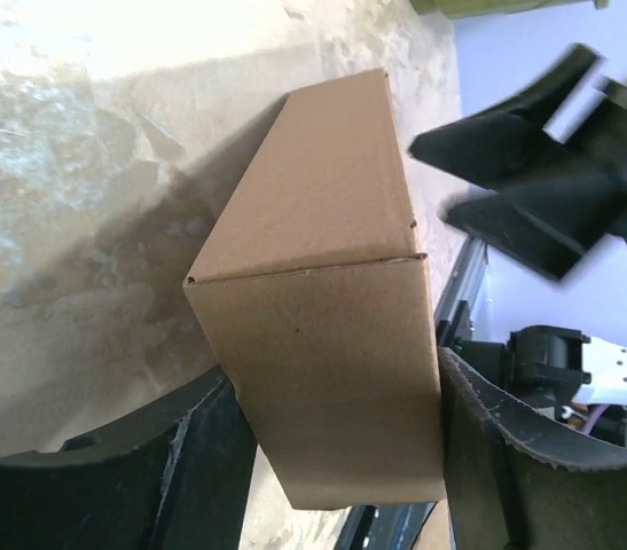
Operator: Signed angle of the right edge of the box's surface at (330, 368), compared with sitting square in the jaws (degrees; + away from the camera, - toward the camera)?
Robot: -2
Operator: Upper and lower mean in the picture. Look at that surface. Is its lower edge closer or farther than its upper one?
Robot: farther
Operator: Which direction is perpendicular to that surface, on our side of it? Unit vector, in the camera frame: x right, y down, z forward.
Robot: [-0.14, 0.54, -0.83]
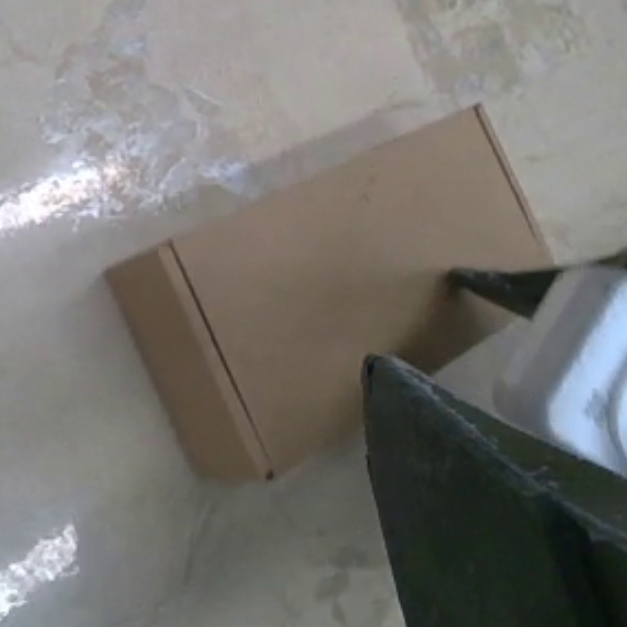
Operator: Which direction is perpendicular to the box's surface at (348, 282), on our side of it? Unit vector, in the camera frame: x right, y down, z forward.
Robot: [0.56, -0.13, -0.82]
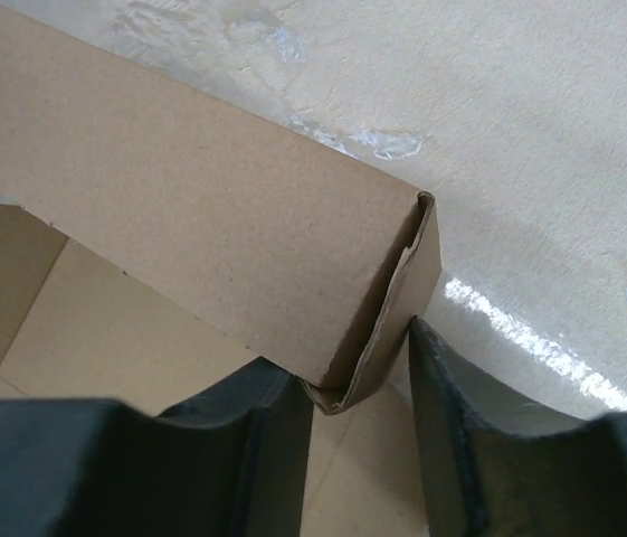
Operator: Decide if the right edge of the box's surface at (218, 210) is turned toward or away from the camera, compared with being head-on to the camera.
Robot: toward
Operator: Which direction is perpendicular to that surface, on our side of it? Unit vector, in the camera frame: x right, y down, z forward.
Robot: [-0.31, -0.15, -0.94]
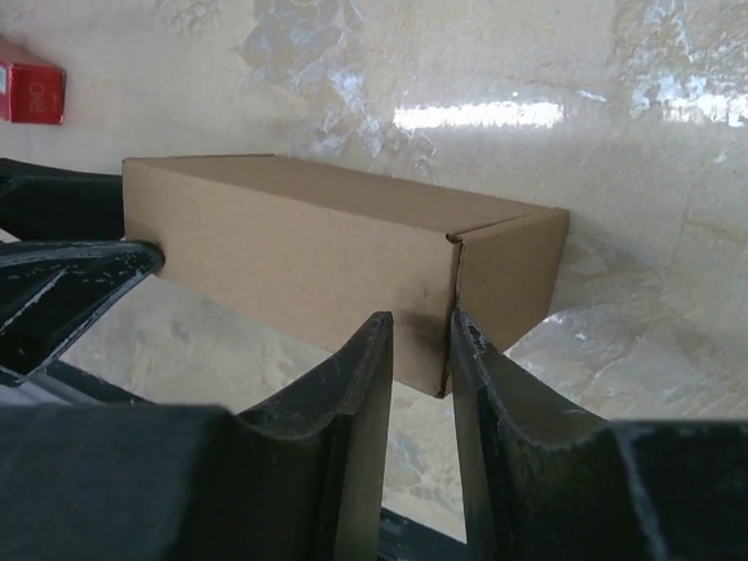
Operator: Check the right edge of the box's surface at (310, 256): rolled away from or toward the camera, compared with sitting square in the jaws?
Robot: toward
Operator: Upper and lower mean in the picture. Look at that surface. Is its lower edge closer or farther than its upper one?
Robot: farther
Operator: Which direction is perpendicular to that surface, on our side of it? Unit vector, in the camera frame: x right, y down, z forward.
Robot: [-0.64, 0.19, -0.75]
